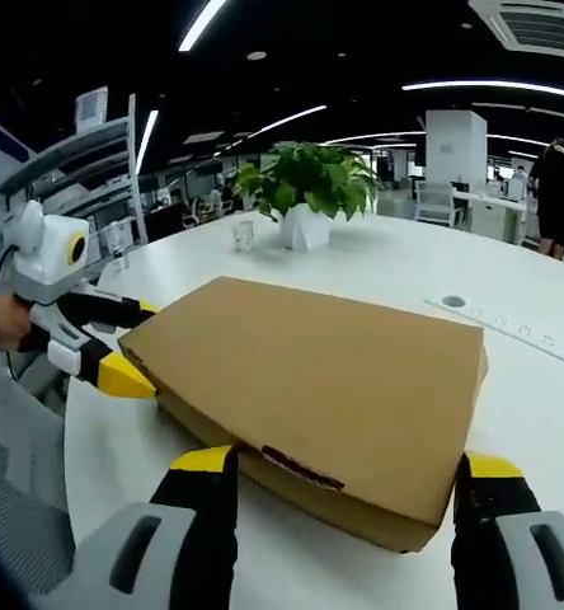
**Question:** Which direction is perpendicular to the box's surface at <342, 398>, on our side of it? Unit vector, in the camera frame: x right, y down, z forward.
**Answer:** (-0.15, -0.88, -0.46)

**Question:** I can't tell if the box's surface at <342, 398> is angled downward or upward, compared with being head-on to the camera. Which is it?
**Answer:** upward

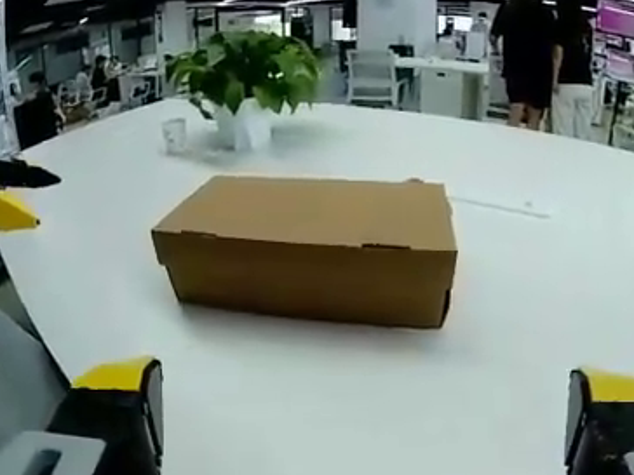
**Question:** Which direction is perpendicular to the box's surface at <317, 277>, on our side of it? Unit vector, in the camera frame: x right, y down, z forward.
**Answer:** (-0.22, 0.55, -0.81)

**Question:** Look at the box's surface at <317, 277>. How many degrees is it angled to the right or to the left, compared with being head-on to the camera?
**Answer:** 16 degrees to the left

